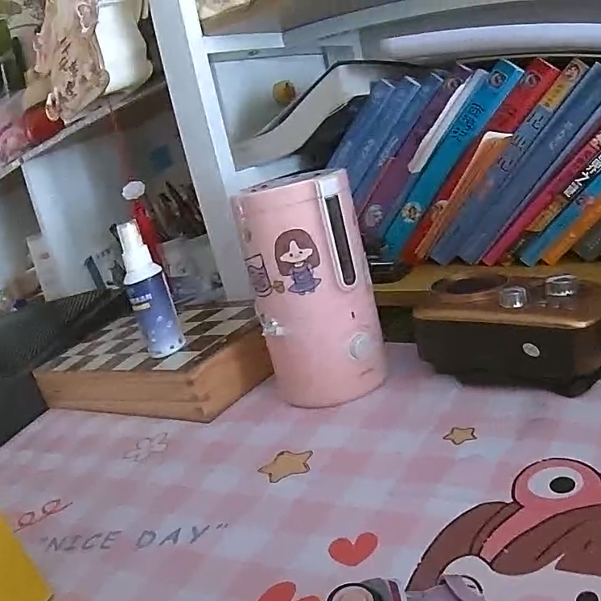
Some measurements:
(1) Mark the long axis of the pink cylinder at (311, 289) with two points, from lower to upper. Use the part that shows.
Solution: (337, 403) and (287, 175)
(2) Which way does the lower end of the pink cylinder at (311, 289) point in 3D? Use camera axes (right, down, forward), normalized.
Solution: [0.23, 0.94, 0.26]
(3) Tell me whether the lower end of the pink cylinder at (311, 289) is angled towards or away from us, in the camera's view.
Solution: away
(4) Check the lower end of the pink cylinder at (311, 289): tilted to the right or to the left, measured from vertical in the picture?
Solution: right
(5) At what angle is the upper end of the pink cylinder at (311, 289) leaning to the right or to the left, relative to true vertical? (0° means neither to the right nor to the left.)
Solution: right by 1°
